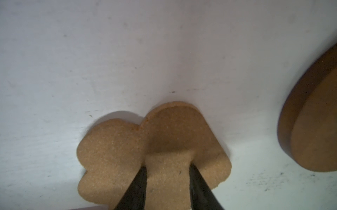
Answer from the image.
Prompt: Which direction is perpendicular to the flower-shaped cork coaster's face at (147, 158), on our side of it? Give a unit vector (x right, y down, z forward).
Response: [0.07, 0.44, -0.90]

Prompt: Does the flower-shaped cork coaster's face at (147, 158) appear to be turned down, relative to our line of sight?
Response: yes

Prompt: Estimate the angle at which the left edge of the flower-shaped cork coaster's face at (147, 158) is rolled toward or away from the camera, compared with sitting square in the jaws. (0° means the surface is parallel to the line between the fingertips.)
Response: toward by 4 degrees

